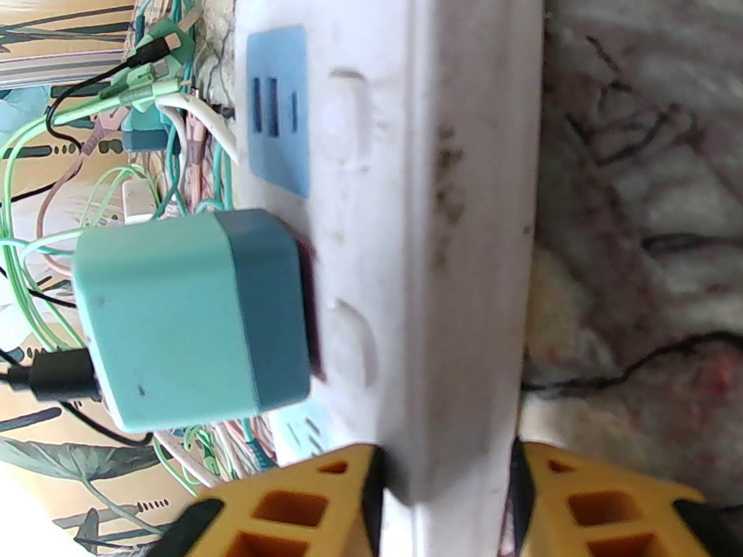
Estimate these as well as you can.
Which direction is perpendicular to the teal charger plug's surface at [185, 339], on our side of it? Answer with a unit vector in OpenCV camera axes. x=0.36, y=0.35, z=-0.86
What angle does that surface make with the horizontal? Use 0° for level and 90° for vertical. 78°
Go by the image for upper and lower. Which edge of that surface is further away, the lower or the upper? lower
